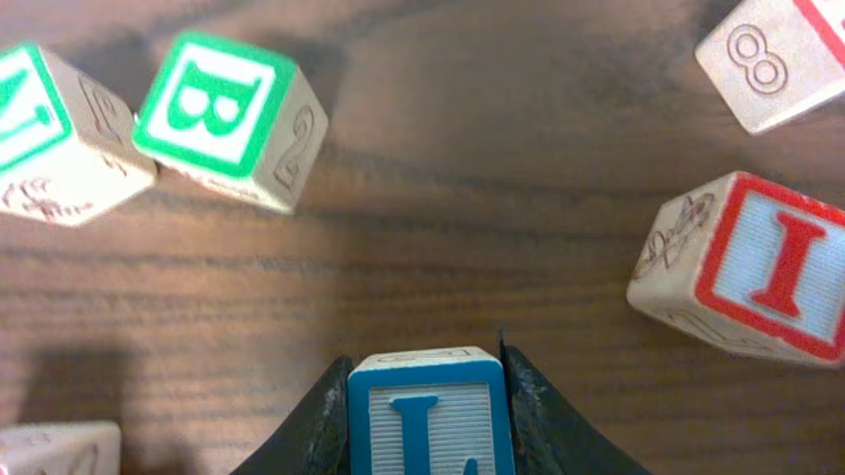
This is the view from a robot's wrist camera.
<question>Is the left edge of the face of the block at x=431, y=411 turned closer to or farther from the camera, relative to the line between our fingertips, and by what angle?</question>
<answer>5° closer.</answer>
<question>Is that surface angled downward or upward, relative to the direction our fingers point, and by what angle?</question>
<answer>38° up.</answer>
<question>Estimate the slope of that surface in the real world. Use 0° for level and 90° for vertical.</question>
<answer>7°.</answer>
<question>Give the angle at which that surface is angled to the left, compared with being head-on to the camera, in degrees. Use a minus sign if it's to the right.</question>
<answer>-6</answer>
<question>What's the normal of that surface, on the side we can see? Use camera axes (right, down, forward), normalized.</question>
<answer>(0.09, -0.23, -0.97)</answer>
